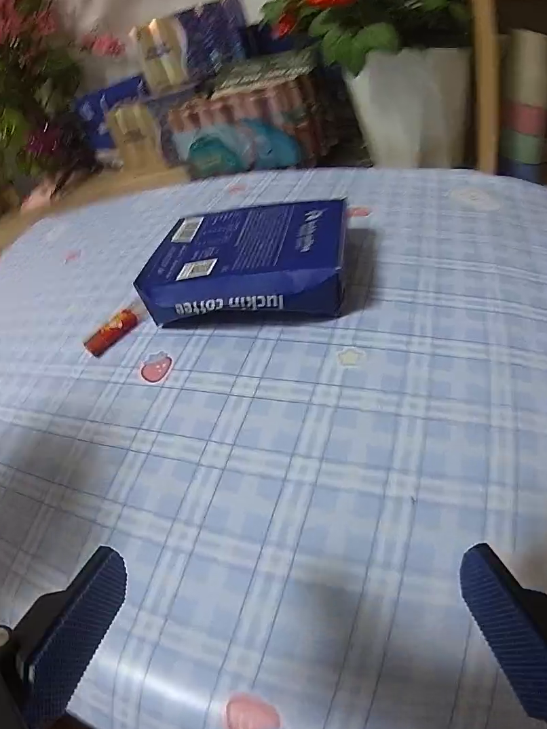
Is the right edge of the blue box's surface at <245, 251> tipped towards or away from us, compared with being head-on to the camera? towards
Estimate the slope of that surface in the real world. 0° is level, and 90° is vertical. 2 degrees
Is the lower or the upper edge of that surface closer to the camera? lower
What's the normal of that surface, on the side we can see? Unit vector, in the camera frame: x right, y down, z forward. [-0.23, -0.67, -0.70]
